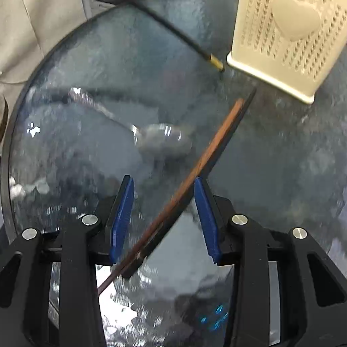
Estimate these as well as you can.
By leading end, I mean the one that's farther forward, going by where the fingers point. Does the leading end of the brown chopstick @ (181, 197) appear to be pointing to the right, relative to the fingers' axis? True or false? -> true
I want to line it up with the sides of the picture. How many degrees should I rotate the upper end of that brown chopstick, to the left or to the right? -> turn it to the left by 36°
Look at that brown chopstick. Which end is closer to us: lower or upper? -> the lower end
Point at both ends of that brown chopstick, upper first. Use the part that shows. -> (252, 88) and (100, 295)
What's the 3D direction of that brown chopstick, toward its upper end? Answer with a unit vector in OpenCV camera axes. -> x=0.57, y=-0.75, z=0.33
